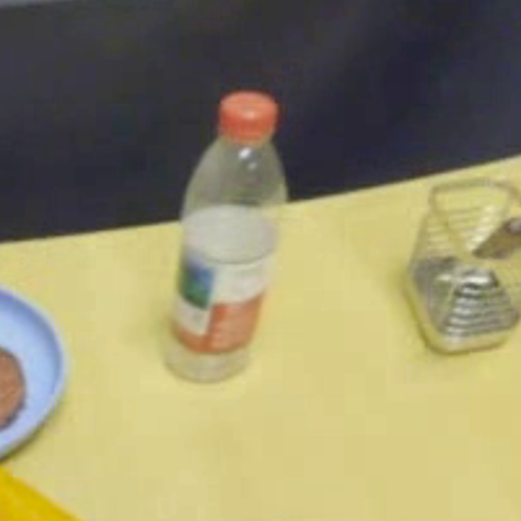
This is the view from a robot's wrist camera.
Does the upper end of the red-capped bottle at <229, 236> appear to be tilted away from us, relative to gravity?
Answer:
Yes
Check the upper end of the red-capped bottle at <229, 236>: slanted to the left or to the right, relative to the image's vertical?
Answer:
Right
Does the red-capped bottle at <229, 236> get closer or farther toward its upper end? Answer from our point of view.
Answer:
Closer
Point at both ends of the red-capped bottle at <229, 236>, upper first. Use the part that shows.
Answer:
<246, 91> and <202, 380>
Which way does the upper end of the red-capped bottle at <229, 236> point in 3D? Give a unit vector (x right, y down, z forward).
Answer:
(0.12, -0.86, -0.50)
